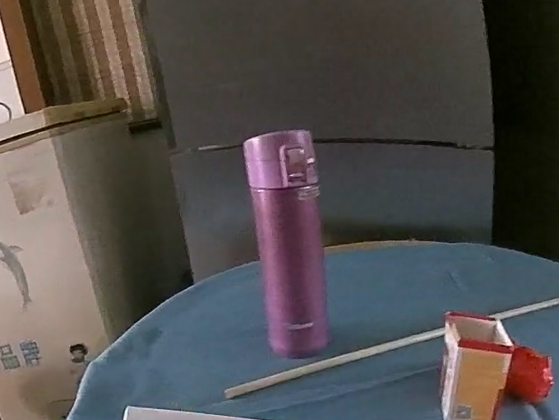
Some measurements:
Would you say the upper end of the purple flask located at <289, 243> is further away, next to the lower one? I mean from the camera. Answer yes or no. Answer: no
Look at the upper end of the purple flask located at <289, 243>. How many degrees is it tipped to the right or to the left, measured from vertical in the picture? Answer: 7° to the left
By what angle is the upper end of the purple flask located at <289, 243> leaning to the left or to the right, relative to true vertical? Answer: 1° to the left
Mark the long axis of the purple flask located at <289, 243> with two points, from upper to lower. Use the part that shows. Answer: <274, 131> and <299, 356>
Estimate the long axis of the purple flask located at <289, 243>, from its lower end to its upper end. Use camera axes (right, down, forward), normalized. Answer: [-0.10, -0.96, -0.26]
